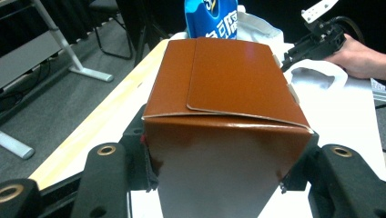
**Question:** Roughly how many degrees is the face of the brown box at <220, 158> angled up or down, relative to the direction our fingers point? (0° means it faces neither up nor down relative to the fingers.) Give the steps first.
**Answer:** Normal (right, down, forward): (-0.05, 0.62, -0.78)
Fingers: (0.00, -0.30, 0.95)
Result: 21 deg down

